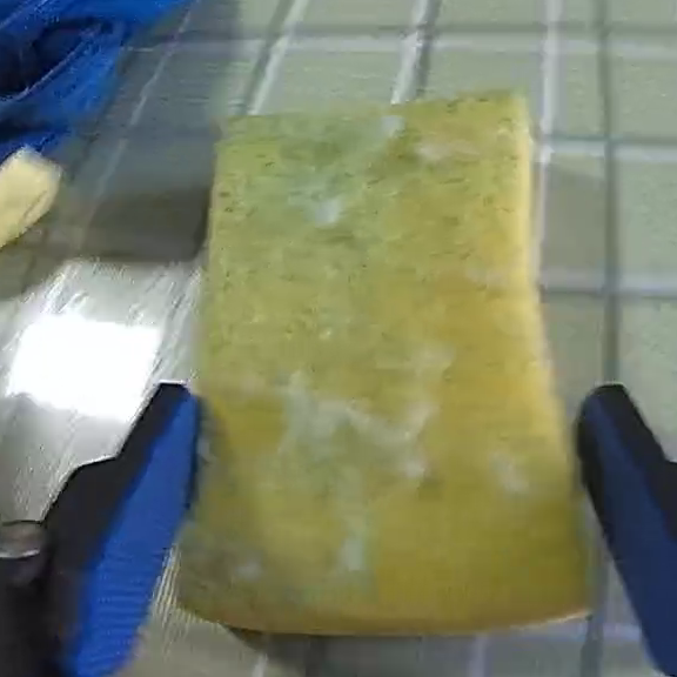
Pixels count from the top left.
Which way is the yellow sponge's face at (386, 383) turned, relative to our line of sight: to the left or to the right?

left

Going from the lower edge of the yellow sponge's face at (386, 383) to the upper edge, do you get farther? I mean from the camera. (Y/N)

Y

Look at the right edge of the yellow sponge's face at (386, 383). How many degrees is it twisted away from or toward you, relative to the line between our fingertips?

11° toward

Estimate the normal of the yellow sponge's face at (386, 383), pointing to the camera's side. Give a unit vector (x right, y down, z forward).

[-0.25, -0.34, -0.91]

